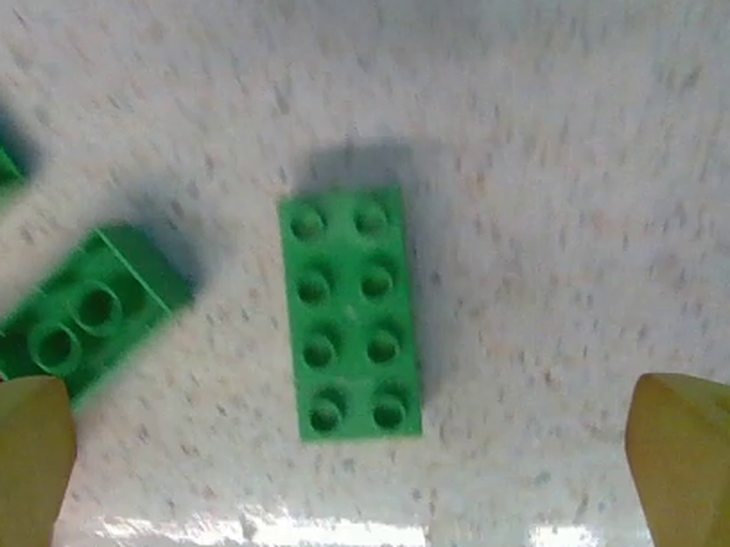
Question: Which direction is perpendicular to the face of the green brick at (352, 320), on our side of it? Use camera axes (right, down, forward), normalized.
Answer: (-0.06, 0.11, -0.99)

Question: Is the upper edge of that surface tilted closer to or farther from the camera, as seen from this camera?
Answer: Closer.

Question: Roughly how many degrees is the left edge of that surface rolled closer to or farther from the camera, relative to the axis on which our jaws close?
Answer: Farther by 5 deg.

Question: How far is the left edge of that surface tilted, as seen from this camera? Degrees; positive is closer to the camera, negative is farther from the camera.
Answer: -4

